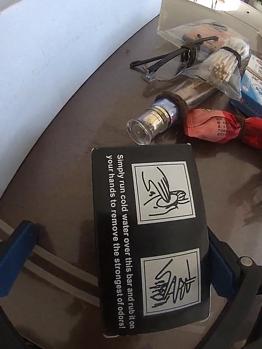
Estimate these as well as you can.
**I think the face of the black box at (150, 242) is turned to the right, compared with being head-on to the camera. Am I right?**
Yes

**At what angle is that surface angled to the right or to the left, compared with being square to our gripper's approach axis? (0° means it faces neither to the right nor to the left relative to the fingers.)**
2 deg to the left

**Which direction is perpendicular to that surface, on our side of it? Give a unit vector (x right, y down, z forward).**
[0.09, -0.35, -0.93]

